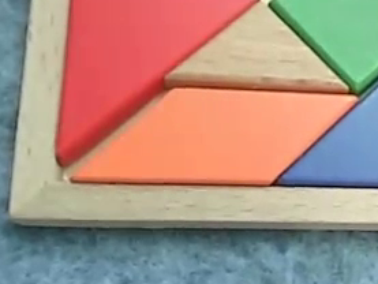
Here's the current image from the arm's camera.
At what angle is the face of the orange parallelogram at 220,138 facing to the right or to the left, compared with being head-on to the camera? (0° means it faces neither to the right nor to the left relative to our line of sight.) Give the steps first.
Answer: Normal (right, down, forward): (-0.07, -0.32, -0.95)
Result: Left by 2 degrees.
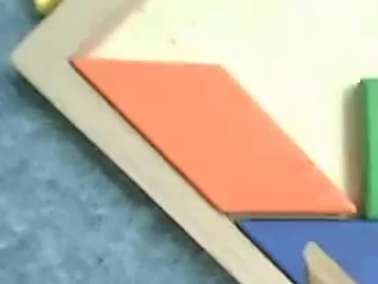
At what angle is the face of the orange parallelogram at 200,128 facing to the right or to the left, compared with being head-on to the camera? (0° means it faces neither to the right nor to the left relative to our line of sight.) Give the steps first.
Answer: Normal (right, down, forward): (-0.06, -0.02, -1.00)
Result: Left by 3 degrees.
